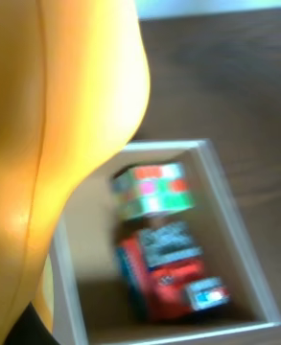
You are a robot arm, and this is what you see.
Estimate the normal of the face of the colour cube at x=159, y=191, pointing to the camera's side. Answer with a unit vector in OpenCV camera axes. x=0.46, y=-0.35, z=-0.82
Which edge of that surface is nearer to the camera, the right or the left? left
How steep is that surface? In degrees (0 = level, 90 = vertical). 4 deg
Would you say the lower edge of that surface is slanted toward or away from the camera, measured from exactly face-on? toward
